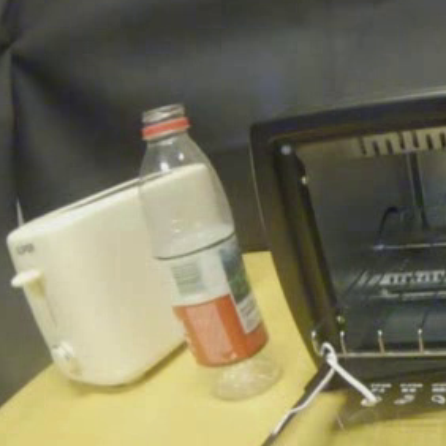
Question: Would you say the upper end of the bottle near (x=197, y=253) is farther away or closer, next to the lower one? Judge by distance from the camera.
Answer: Closer

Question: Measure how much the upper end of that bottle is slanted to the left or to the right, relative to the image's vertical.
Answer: Left by 18°

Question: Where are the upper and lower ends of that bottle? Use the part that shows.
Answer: (x=162, y=106) and (x=254, y=394)

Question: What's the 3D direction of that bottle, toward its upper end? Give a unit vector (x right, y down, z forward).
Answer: x=-0.27, y=-0.96, z=-0.12

